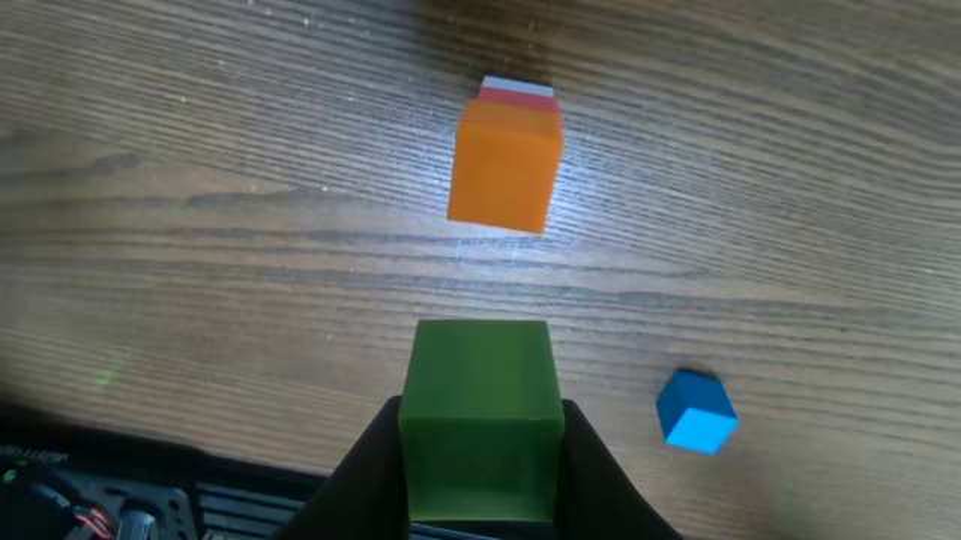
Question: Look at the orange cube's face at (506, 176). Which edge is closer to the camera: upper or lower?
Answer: The upper edge

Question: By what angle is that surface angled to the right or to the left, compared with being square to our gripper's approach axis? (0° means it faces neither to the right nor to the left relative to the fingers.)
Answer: 3° to the left

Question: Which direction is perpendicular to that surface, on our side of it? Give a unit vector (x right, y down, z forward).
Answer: (-0.13, 0.47, -0.87)

